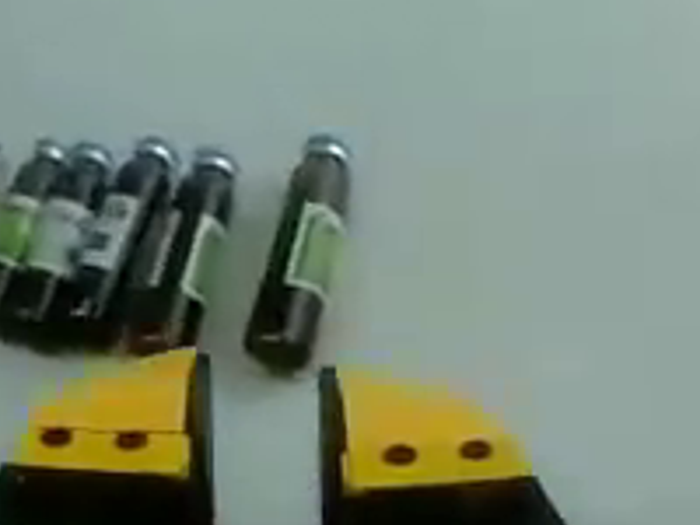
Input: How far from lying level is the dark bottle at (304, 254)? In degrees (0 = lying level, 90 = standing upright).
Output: 0 deg.
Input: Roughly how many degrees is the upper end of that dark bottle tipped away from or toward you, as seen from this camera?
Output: 26 deg away.
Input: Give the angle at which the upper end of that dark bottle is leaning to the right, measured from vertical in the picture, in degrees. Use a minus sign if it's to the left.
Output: 15
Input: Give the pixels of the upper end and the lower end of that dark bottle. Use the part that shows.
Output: (336, 138) and (272, 368)
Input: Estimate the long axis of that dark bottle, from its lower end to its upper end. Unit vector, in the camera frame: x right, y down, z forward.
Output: (0.20, -0.88, 0.43)
